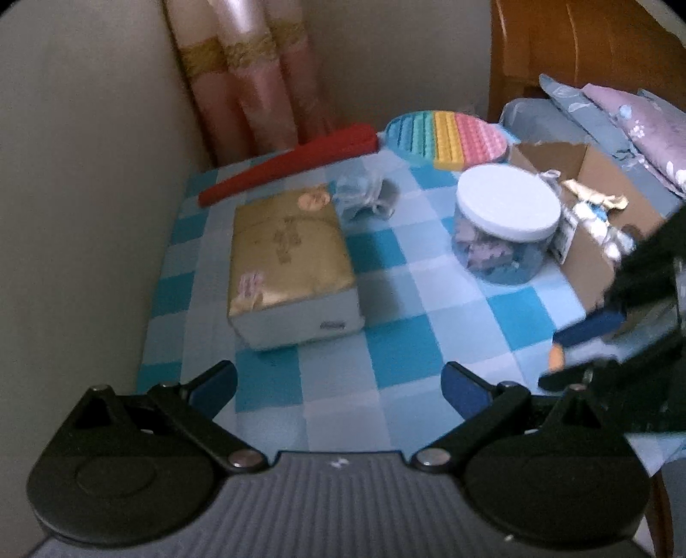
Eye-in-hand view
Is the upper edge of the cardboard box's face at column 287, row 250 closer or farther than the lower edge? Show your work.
Normal (right, down, forward): [-0.11, -0.63, -0.77]
Result: farther
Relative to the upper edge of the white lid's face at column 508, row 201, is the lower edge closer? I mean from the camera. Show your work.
Normal (right, down, forward): [-0.14, -0.61, -0.78]
Result: yes
